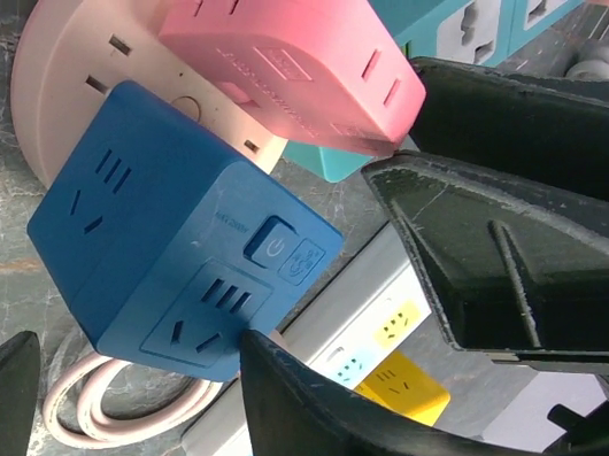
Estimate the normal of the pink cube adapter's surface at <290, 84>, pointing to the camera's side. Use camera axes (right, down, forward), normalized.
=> [-0.47, 0.87, -0.15]
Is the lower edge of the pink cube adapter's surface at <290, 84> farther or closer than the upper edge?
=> farther
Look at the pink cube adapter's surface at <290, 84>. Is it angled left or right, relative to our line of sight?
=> left
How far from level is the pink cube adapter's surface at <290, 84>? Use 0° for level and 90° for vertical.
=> 78°
